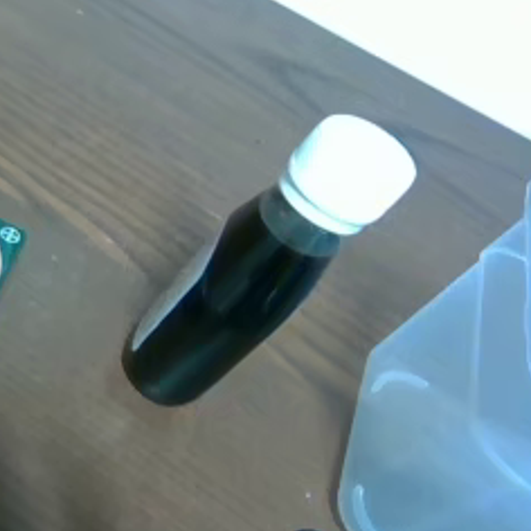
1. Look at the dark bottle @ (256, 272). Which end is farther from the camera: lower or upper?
Lower
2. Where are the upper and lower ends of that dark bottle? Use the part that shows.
(390, 136) and (139, 389)
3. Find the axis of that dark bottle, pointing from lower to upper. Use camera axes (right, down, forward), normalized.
x=0.59, y=-0.64, z=-0.49
